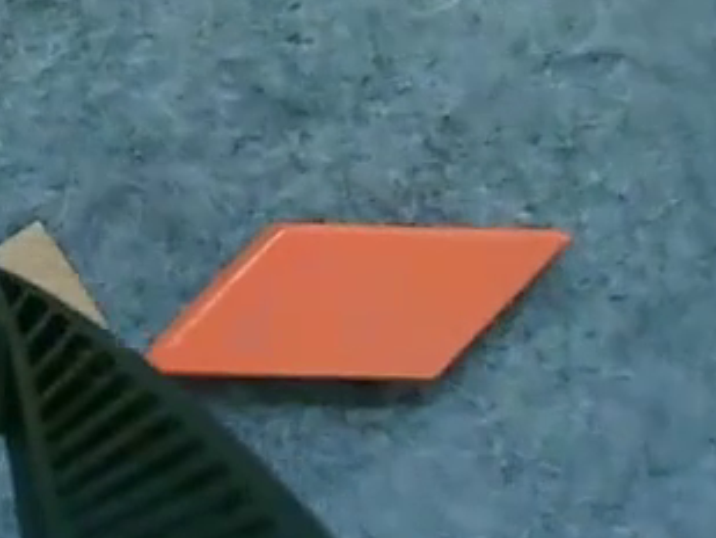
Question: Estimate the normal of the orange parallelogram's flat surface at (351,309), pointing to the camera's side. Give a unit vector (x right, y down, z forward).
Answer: (0.31, 0.10, -0.94)

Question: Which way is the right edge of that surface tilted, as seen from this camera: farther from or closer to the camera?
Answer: farther from the camera

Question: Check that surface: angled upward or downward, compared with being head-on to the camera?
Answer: downward

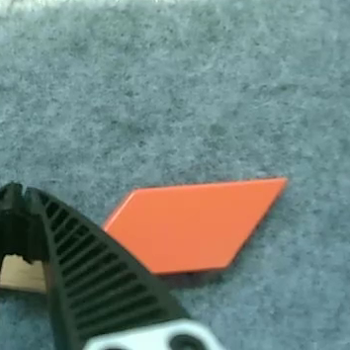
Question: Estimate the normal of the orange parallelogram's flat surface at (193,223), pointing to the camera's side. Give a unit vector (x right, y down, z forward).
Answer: (0.29, -0.06, -0.96)

